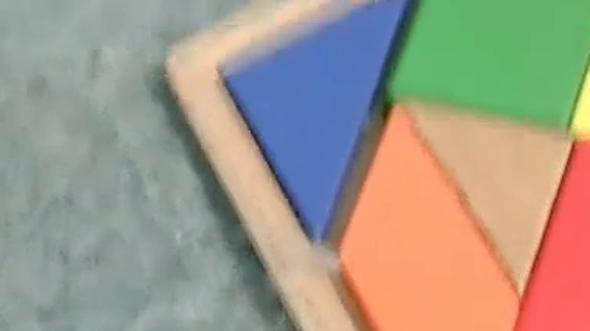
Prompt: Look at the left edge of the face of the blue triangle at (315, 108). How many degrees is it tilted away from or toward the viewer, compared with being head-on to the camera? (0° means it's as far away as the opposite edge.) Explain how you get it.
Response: Normal (right, down, forward): [-0.07, -0.52, -0.85]
Result: 4 deg away

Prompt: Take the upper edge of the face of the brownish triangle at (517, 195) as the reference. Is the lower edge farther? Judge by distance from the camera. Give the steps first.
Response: Normal (right, down, forward): [-0.13, -0.52, -0.84]
Result: no

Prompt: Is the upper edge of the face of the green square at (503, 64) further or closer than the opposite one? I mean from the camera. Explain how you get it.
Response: Normal (right, down, forward): [-0.05, -0.51, -0.86]
Result: further

